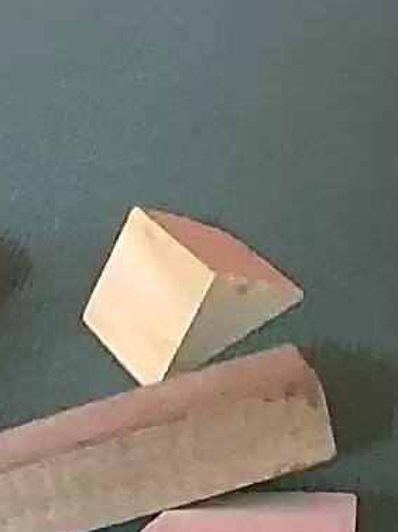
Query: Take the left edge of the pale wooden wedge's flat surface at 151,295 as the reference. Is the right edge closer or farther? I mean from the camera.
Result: Closer.
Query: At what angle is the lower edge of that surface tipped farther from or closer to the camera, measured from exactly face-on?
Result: 8 degrees closer.
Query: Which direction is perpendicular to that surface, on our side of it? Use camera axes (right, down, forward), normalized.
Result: x=-0.71, y=-0.11, z=-0.69
